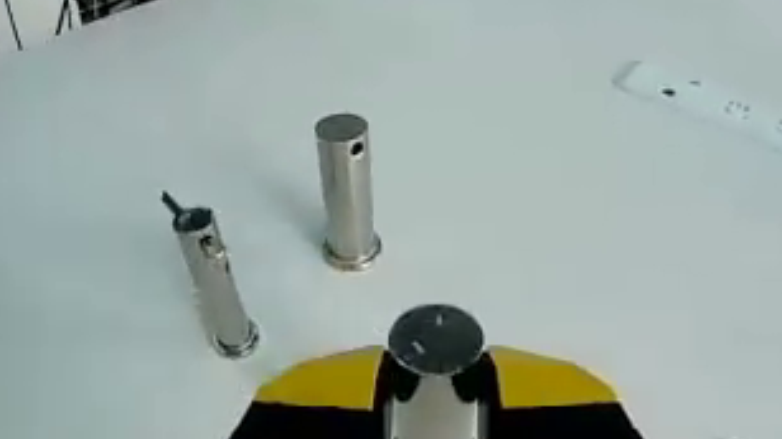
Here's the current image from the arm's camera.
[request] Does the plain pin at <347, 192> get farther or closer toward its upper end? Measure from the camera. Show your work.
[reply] Ends: upper <341, 113>; lower <354, 270>
Axis, lower to upper (right, down, forward): [-0.02, -0.75, -0.66]
Result: closer
